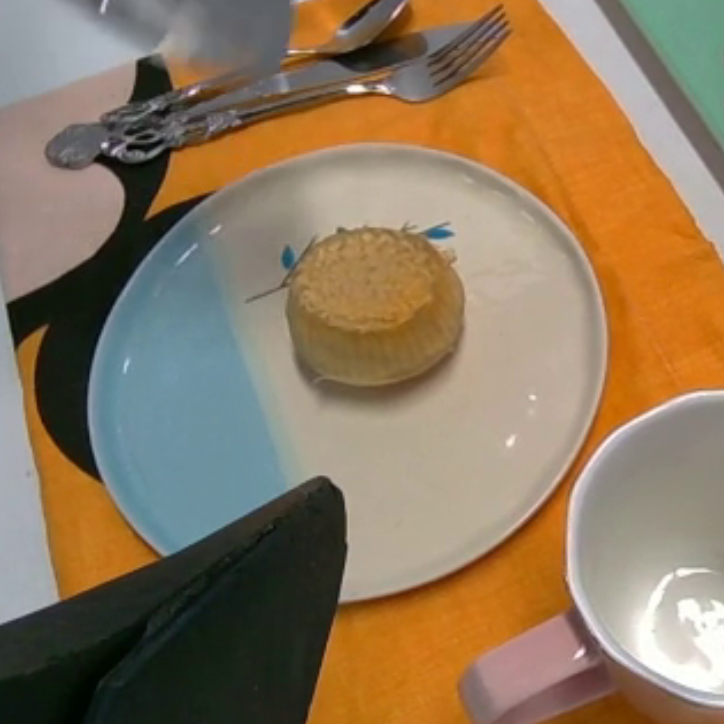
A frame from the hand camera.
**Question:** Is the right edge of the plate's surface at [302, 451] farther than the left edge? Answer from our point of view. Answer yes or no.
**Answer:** no

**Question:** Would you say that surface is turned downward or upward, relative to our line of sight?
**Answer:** up

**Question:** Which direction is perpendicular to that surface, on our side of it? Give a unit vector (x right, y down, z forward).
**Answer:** (-0.25, -0.47, -0.85)

